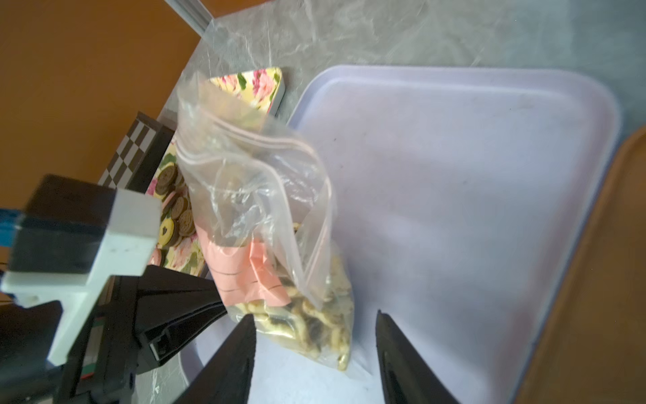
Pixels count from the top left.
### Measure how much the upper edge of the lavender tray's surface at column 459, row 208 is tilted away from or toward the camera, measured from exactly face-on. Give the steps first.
Normal (right, down, forward): x=-0.49, y=-0.32, z=-0.81
Result: 17 degrees away

